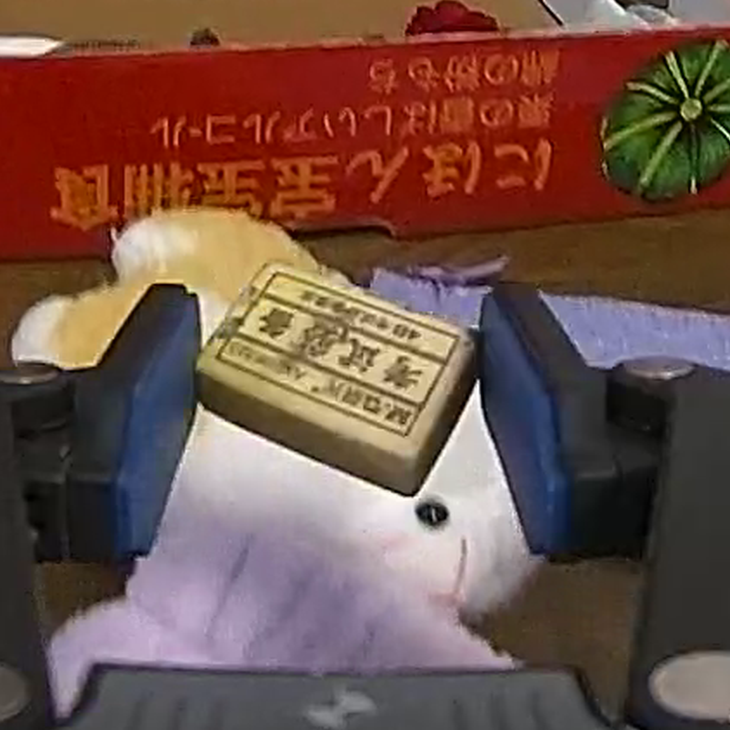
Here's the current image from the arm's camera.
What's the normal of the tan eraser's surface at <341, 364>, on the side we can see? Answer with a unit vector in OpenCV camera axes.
[0.02, -0.61, -0.80]
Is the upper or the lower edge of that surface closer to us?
Lower
